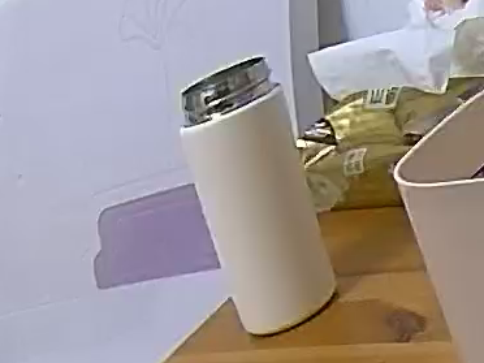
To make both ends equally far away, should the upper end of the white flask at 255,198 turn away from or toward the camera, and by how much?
Turn it away from the camera by 17 degrees
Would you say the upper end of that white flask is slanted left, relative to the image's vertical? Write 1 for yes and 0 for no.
1
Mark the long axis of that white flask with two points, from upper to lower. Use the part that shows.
223,67 and 295,327
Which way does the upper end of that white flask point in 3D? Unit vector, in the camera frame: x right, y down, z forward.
[-0.33, -0.91, -0.26]
